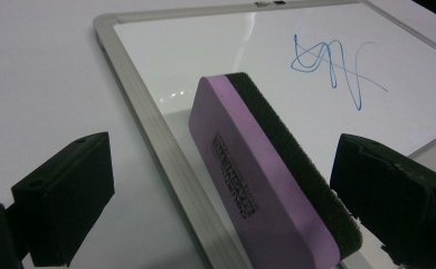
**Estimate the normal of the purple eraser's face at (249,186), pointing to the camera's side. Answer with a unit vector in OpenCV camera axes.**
(-0.85, 0.15, -0.51)

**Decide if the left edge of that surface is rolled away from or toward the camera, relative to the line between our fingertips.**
away from the camera

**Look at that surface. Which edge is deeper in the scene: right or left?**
the left edge

